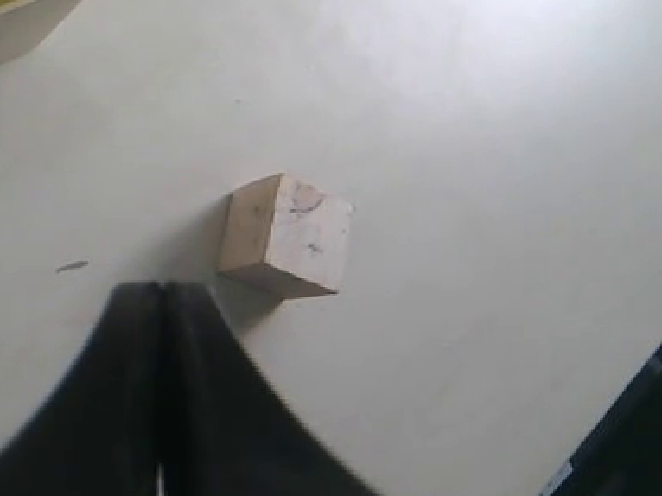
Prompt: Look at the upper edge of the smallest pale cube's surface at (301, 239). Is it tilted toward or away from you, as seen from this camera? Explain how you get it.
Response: Normal (right, down, forward): x=0.62, y=-0.13, z=-0.78
Result: Away.

